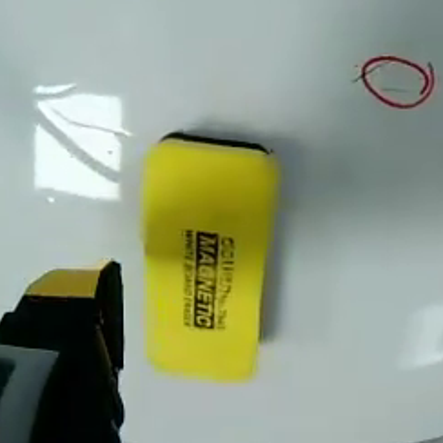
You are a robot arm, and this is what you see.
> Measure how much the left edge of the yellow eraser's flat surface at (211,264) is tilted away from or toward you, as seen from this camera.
3 degrees away
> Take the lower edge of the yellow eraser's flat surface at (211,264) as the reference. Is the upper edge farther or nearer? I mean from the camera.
nearer
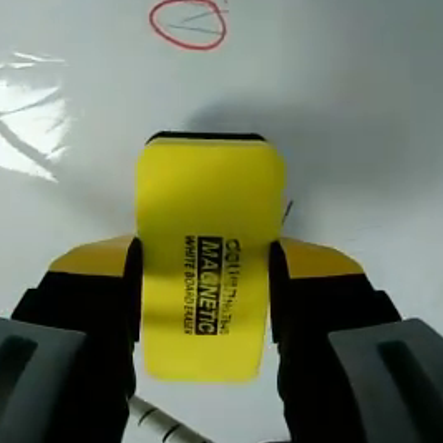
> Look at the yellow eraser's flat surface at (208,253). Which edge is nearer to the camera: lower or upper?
upper
